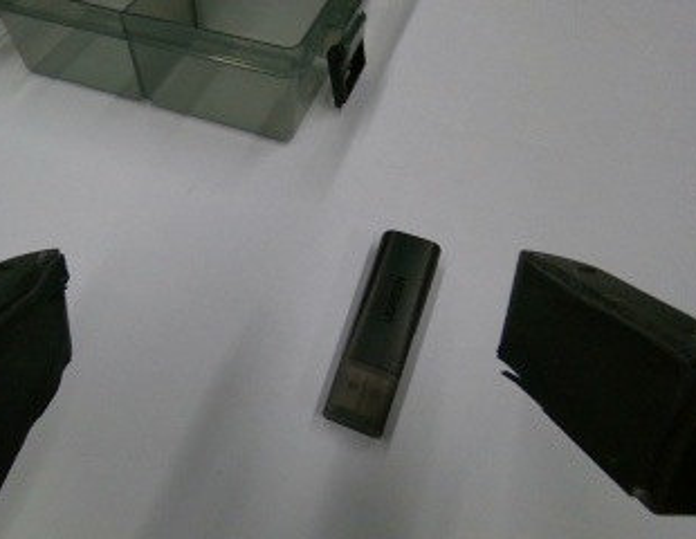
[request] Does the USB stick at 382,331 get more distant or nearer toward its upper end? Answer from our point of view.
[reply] More distant
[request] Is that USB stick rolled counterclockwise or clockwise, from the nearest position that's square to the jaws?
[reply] Clockwise
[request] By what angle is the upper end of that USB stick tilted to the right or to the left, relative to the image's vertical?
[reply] 19° to the right
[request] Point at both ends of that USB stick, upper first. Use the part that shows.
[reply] 415,236 and 348,427
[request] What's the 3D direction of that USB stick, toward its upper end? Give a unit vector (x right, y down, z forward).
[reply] [0.32, -0.79, 0.52]
